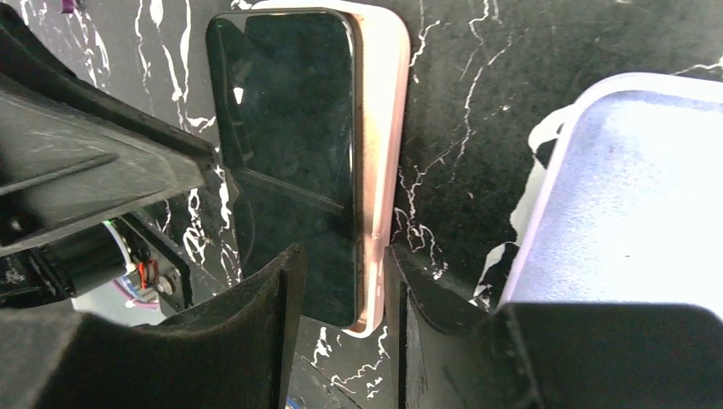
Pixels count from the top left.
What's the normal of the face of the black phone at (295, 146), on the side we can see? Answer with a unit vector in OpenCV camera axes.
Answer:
(-0.48, 0.37, -0.80)
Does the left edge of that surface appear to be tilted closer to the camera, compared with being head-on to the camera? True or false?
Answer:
false
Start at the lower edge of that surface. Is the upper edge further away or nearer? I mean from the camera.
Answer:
nearer
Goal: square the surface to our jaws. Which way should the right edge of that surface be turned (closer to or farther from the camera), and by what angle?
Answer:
turn it 29 deg farther from the camera
